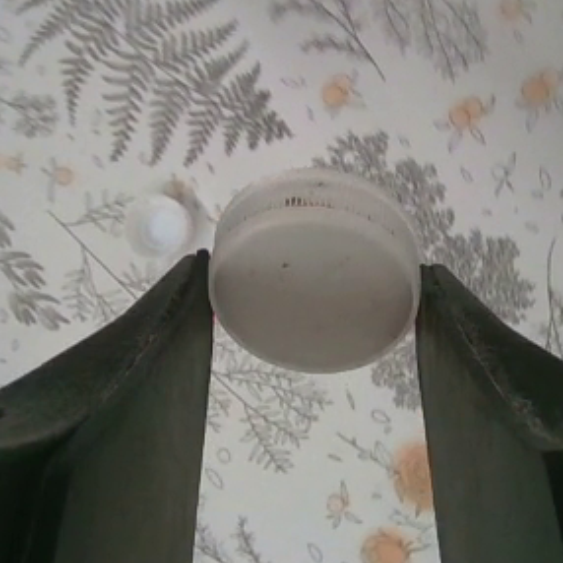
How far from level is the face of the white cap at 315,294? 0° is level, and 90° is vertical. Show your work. Normal (right, down, forward): x=-0.08, y=0.59, z=-0.81
Up: x=-0.17, y=-0.01, z=-0.98
Result: 37°
